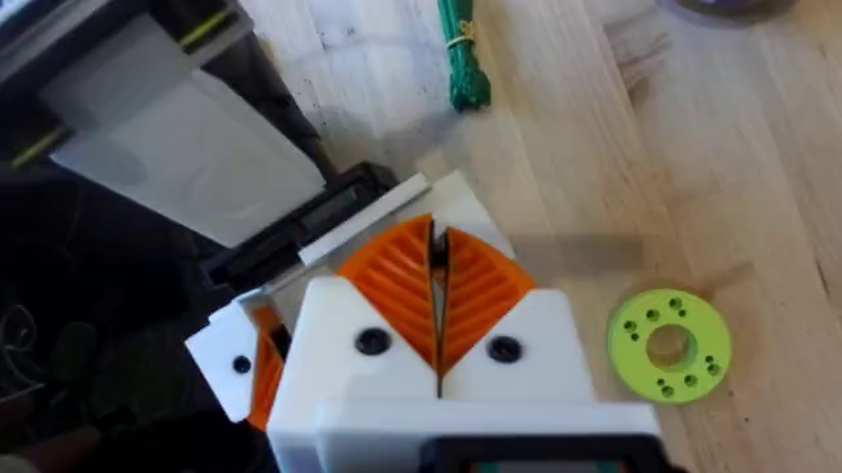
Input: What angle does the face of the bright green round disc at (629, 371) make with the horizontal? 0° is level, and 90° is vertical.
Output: 1 degree.
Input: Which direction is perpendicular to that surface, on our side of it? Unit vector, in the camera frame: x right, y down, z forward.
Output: x=-0.15, y=0.01, z=-0.99
